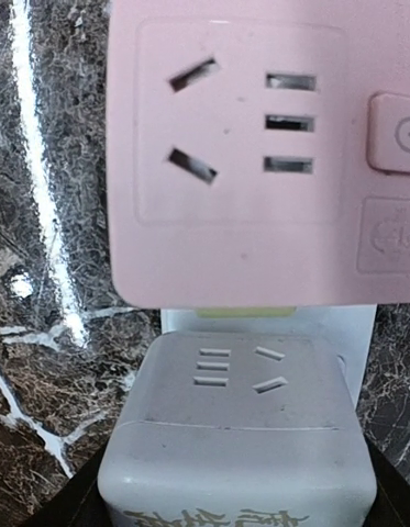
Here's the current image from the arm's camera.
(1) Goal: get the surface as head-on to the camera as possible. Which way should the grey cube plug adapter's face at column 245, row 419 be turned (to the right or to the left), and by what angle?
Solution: Turn it left by 4°
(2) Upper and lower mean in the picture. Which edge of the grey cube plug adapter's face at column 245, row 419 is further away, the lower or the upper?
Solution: Upper
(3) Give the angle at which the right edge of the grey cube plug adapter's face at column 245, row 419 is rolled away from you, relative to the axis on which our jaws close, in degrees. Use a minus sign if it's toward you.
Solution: 2
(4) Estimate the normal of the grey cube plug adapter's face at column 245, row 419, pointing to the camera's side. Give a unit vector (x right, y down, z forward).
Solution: x=0.00, y=-0.93, z=-0.37
